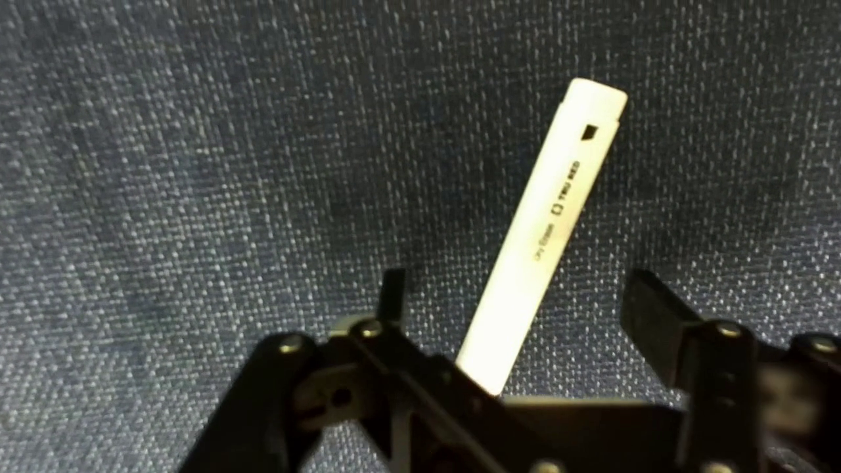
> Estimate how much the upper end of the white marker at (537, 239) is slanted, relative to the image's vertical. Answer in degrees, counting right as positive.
22
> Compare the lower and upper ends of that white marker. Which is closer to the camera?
upper
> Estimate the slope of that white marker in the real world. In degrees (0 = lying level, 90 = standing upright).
1 degree
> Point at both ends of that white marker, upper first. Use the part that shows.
(601, 84) and (476, 386)
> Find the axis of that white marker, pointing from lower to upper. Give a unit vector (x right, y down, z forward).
x=0.29, y=-0.90, z=-0.32
